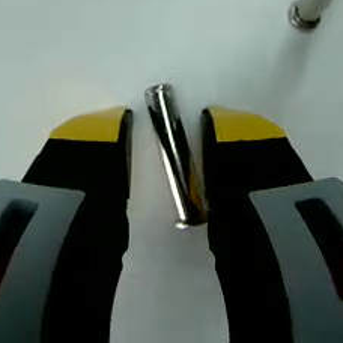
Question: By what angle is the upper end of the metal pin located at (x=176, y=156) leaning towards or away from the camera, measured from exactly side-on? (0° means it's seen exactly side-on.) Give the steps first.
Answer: Ends: upper (x=156, y=85); lower (x=196, y=225)
Axis, lower to upper (right, down, forward): (-0.26, -0.97, -0.05)
Result: Towards by 1 degree.

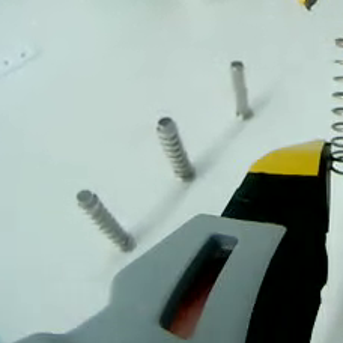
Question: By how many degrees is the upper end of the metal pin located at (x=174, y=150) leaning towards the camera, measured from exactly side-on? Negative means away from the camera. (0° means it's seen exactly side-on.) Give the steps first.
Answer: Ends: upper (x=161, y=118); lower (x=189, y=180)
Axis, lower to upper (right, down, forward): (-0.29, -0.62, -0.73)
Result: 44

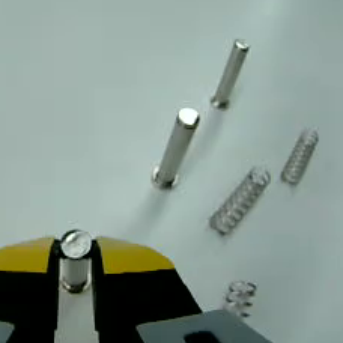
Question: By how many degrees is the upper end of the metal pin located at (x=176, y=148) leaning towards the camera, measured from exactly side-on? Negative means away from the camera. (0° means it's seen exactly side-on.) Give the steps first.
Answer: Ends: upper (x=191, y=108); lower (x=160, y=188)
Axis, lower to upper (right, down, forward): (0.23, -0.55, -0.81)
Result: 51

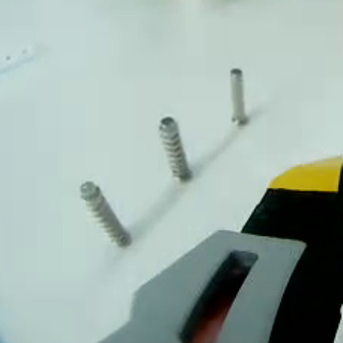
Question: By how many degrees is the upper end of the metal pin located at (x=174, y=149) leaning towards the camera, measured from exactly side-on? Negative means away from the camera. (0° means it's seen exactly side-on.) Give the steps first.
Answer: Ends: upper (x=165, y=117); lower (x=183, y=180)
Axis, lower to upper (right, down, forward): (-0.19, -0.66, -0.72)
Result: 43

